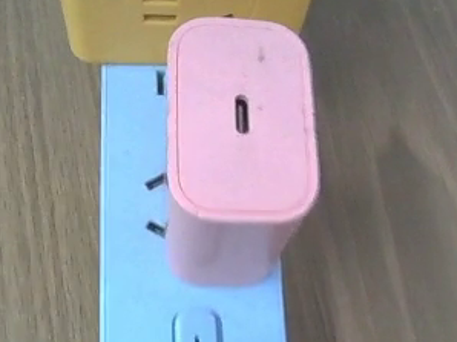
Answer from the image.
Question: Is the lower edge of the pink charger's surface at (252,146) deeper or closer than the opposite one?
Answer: Closer

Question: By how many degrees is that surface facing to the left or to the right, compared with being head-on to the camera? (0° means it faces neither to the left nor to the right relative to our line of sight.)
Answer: Right by 7°

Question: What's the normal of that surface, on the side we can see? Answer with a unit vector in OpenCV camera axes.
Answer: [0.08, -0.45, -0.89]

